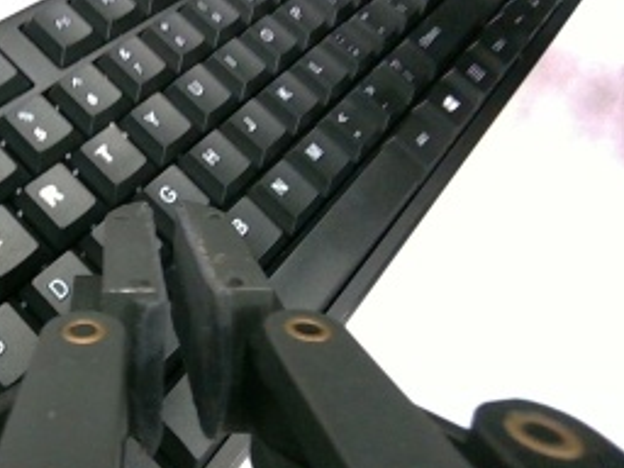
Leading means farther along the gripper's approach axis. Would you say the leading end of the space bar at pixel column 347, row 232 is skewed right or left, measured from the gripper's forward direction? right
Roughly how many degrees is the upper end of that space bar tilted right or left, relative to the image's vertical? 38 degrees right
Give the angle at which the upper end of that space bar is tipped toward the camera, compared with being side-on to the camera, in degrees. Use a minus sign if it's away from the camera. -42
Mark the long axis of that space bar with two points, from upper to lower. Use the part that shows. column 410, row 152 and column 288, row 308
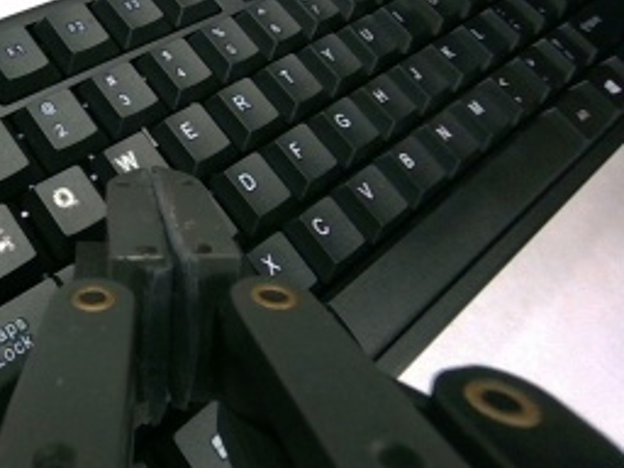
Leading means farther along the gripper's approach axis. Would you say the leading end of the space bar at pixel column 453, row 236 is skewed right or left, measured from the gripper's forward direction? right
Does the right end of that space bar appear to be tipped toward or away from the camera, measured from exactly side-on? away
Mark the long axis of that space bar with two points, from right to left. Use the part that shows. column 575, row 121 and column 349, row 335
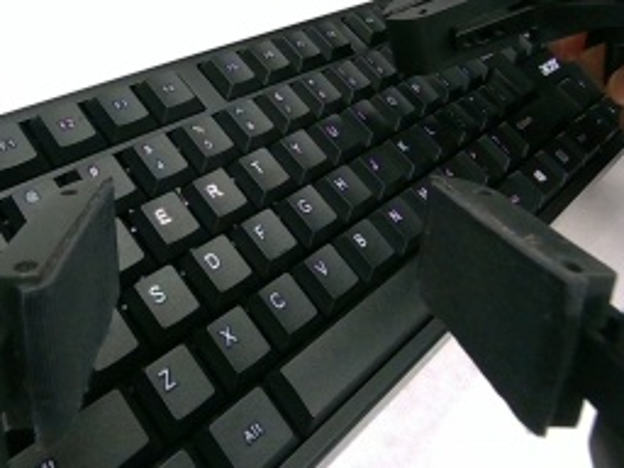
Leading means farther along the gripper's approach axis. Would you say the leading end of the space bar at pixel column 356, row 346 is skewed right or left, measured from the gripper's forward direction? right
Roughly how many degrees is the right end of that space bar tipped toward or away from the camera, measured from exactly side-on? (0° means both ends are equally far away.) 37 degrees away
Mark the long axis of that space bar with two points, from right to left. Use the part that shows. column 427, row 280 and column 284, row 412
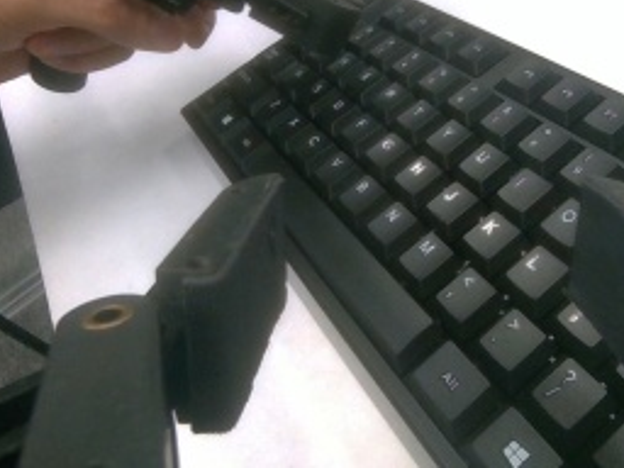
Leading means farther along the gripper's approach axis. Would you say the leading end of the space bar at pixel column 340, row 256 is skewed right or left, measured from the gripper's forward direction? left
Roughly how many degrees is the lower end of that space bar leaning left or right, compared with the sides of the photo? 38 degrees right
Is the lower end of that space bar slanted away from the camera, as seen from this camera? no
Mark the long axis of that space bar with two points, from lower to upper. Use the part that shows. column 421, row 359 and column 262, row 156
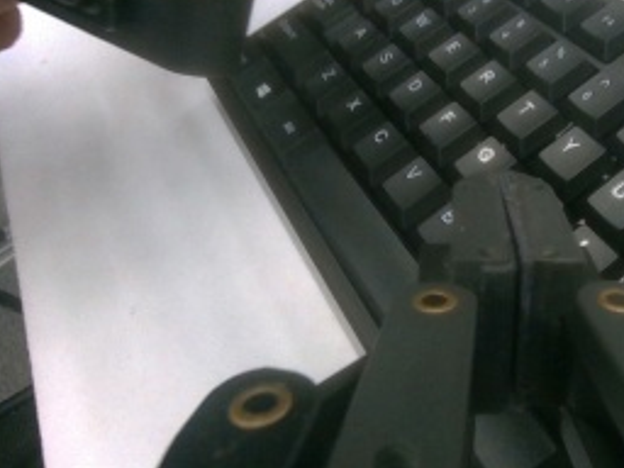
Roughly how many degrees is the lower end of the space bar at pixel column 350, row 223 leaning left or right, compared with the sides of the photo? 34 degrees right
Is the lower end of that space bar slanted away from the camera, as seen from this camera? no
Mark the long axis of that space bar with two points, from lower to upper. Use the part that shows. column 403, row 303 and column 297, row 143
